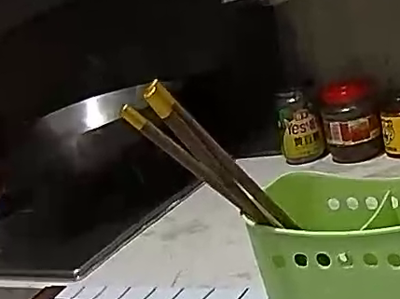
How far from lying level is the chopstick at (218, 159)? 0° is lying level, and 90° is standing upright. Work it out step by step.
Ends: right (294, 231); left (145, 87)
Axis, left to right (right, down, forward): x=0.62, y=0.57, z=0.53
Up: x=-0.25, y=-0.95, z=-0.20
Result: 54 degrees.
